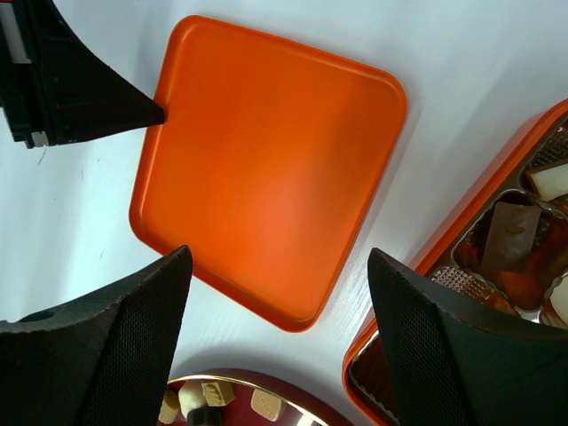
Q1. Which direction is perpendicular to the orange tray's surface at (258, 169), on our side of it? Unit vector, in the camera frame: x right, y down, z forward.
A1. x=-0.43, y=0.13, z=-0.89

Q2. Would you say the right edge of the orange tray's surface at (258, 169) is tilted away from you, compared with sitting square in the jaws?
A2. nope

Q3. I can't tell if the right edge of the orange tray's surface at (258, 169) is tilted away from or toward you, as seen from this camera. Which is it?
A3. toward

